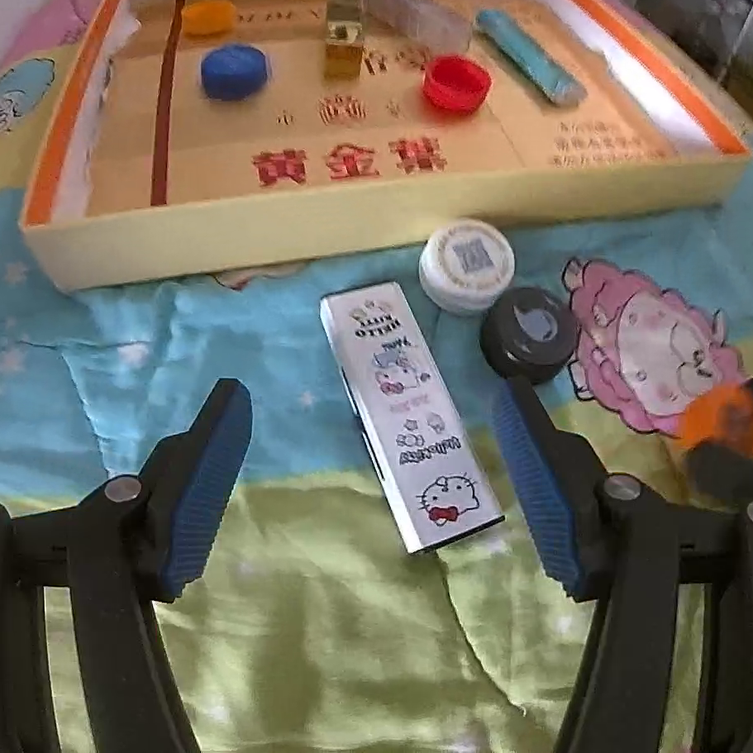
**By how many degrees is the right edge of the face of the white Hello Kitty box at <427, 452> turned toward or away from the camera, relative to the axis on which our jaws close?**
2° away from the camera.

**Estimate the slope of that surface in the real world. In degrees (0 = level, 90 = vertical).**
3°.

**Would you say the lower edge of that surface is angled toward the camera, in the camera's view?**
Yes.

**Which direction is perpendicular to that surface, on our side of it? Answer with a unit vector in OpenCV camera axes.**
[0.06, -0.43, -0.90]

